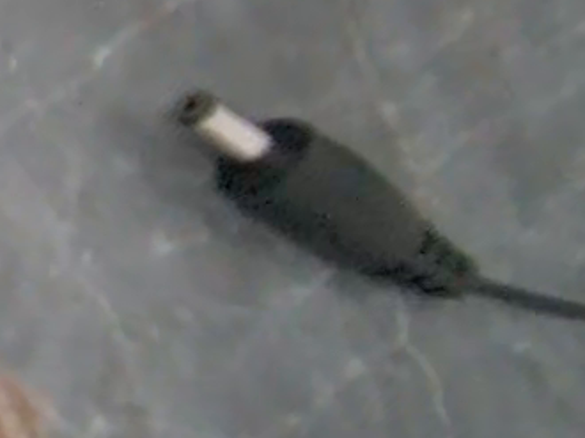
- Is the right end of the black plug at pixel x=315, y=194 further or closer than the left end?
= Further.
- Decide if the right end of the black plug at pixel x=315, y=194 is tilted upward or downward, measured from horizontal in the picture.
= Downward.
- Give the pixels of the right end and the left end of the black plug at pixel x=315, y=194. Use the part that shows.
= x=468, y=297 and x=179, y=101
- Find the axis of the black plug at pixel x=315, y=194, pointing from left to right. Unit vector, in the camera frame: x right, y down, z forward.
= x=0.56, y=0.50, z=0.66
